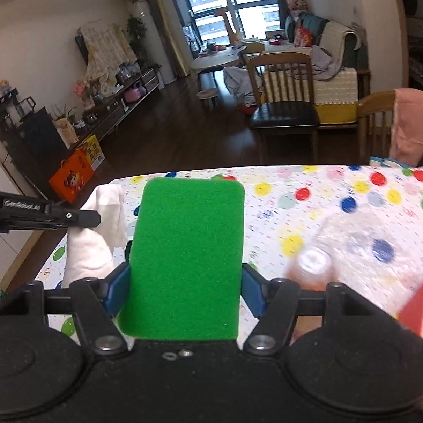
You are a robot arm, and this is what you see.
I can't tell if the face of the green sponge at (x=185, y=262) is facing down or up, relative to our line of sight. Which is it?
Up.
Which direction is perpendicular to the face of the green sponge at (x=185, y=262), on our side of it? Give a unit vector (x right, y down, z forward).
(0.04, -0.40, -0.91)
